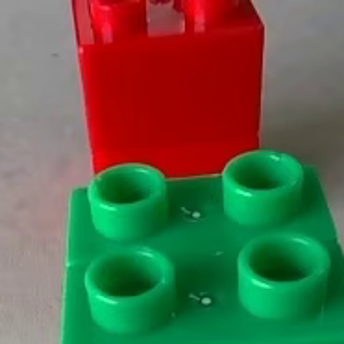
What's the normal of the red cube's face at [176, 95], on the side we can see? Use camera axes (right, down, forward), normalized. x=0.10, y=0.55, z=-0.83
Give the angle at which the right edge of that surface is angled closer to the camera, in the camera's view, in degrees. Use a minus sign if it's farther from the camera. -7
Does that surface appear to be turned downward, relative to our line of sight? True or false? true
